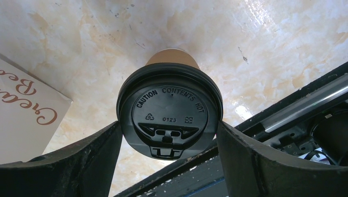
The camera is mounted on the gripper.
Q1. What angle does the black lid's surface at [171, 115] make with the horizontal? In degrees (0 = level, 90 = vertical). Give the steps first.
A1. Normal (right, down, forward): (-0.01, 0.46, -0.89)
Up: (-0.04, 0.54, -0.84)
Result: 6 degrees.

